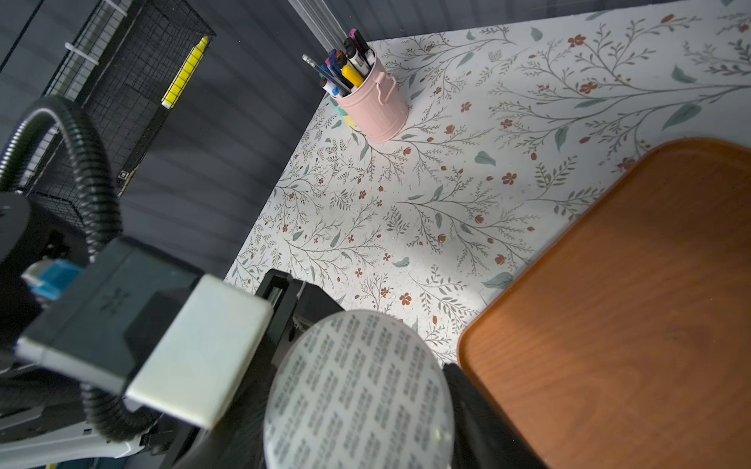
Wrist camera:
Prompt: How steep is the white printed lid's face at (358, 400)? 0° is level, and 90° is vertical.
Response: 40°.

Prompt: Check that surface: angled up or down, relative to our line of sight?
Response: Up.

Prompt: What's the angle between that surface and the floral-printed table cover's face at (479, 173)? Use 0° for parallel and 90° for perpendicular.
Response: 41°.

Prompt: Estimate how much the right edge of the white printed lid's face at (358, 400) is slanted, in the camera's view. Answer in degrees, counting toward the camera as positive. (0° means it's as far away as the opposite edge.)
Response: -2

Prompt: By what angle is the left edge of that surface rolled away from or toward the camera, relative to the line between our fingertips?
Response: Toward by 3°.

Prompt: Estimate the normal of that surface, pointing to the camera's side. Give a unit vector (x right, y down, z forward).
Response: x=0.09, y=-0.63, z=-0.77

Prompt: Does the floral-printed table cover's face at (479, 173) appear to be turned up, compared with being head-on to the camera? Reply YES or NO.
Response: YES

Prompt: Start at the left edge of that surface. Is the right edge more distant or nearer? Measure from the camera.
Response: Nearer.

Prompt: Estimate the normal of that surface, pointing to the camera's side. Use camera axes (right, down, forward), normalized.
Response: x=-0.54, y=-0.33, z=-0.78

